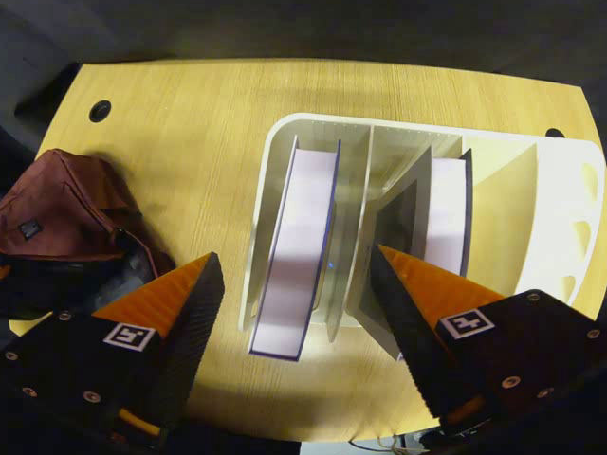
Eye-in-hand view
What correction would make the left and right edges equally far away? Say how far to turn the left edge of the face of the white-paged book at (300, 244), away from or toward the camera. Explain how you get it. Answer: Normal (right, down, forward): x=0.01, y=-0.11, z=-0.99
Result: 0 degrees
